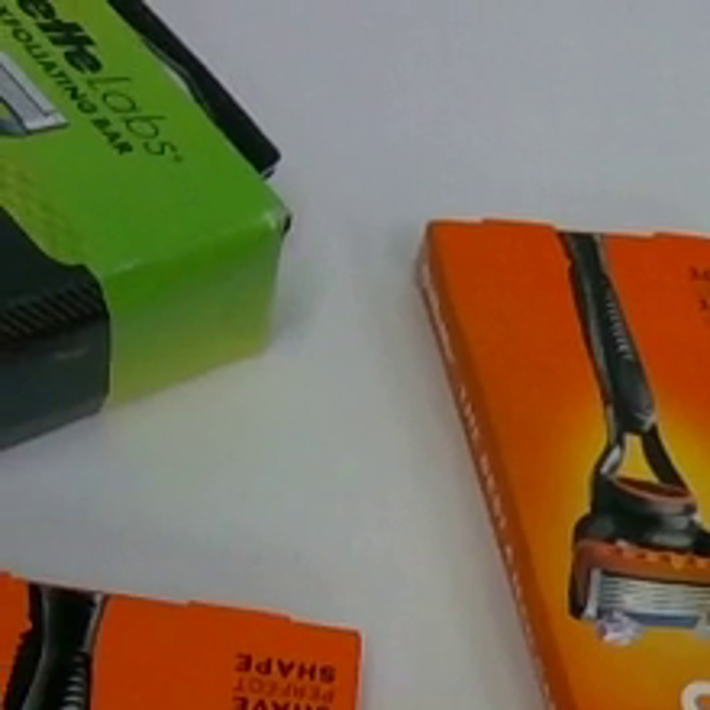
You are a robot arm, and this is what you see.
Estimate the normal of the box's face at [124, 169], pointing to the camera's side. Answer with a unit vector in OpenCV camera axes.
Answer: [0.21, -0.55, -0.81]
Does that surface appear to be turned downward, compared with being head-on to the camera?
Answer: No
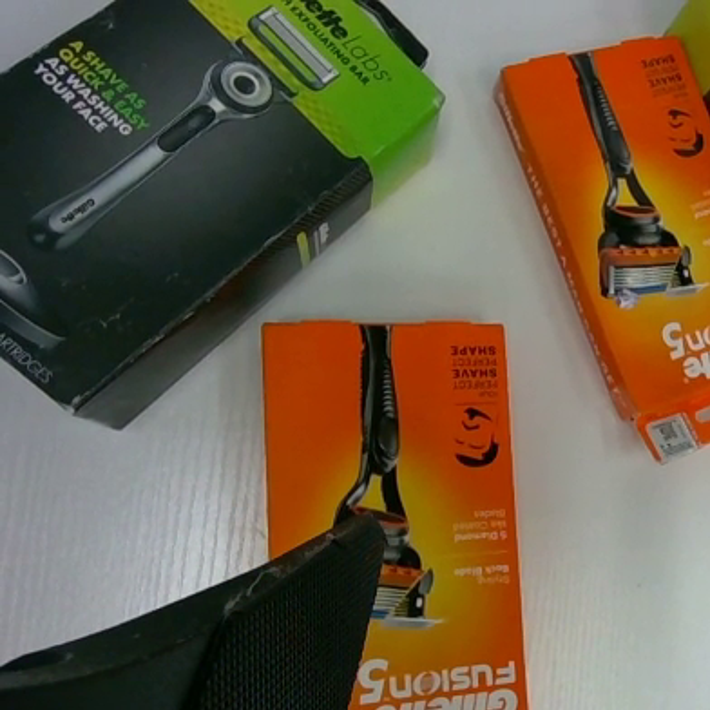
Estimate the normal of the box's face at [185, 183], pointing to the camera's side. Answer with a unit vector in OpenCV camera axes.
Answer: [0.02, -0.21, -0.98]
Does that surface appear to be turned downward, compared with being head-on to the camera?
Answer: No
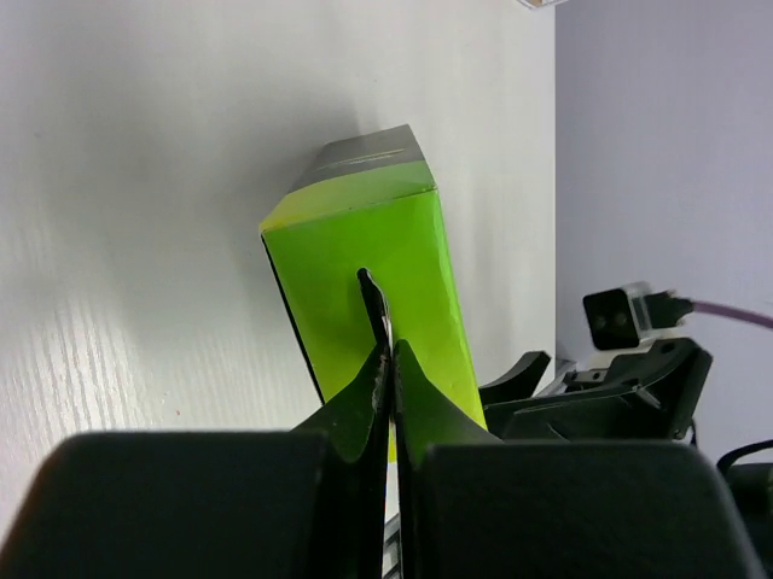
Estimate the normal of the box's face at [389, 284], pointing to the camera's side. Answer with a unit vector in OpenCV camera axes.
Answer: [0.07, 0.38, -0.92]
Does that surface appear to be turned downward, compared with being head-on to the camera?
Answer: Yes
